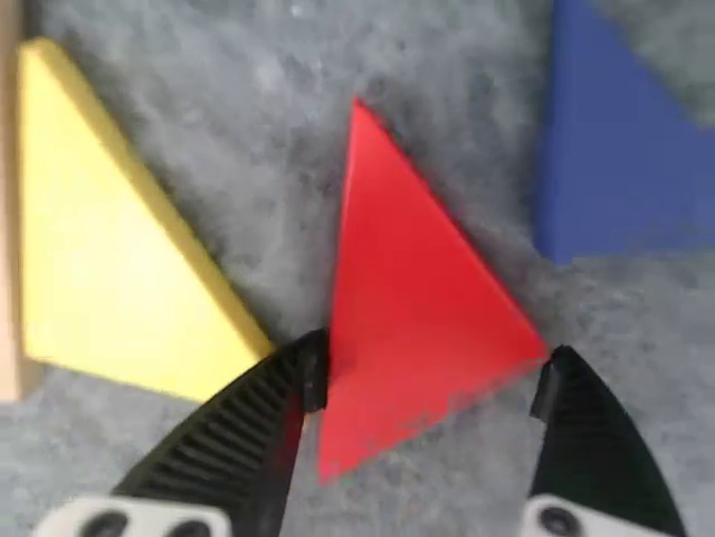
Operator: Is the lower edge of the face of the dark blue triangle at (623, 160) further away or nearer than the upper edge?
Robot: further away
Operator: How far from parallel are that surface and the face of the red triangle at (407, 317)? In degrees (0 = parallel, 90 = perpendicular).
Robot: 2 degrees
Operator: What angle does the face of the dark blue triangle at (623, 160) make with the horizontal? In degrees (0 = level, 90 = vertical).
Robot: 4 degrees
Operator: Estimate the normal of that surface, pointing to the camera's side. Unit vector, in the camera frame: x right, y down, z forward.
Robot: [-0.01, 0.36, -0.93]
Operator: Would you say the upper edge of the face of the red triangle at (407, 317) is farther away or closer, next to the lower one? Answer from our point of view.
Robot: closer
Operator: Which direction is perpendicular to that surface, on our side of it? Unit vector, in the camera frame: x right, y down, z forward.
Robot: [-0.03, 0.39, -0.92]
